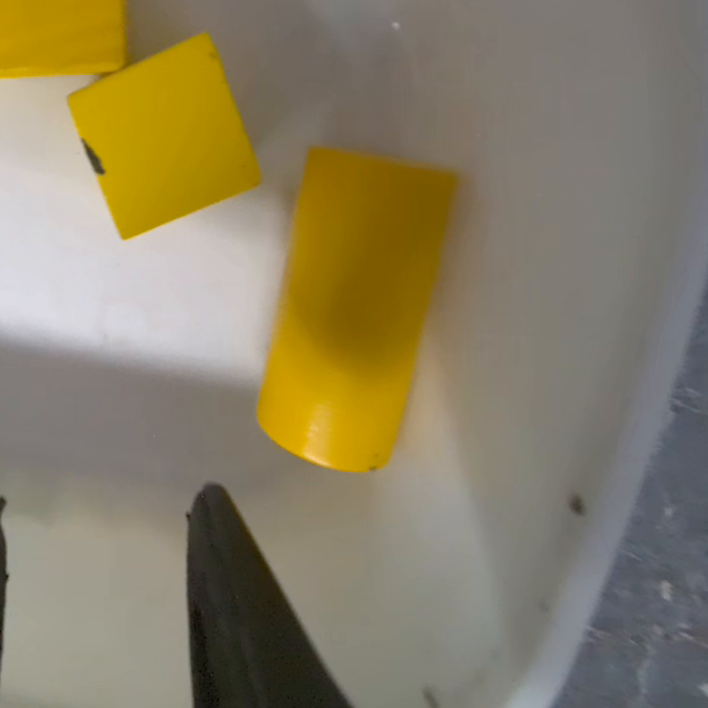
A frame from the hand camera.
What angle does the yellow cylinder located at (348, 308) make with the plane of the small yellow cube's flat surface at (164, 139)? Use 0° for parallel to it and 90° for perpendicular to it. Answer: 6 degrees
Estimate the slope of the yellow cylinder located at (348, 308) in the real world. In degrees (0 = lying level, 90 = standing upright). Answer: 4 degrees
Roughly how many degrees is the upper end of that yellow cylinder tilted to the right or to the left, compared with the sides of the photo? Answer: Right by 8 degrees
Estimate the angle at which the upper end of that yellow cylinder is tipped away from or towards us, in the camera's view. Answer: Towards by 12 degrees
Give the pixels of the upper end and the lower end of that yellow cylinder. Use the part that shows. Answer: (371, 155) and (325, 467)
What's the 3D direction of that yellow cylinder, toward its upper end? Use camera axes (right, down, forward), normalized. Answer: x=0.18, y=-0.95, z=-0.26
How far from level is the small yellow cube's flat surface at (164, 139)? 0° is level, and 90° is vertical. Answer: 4 degrees
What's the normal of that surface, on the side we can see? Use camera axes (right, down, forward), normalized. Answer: x=0.36, y=0.41, z=-0.84
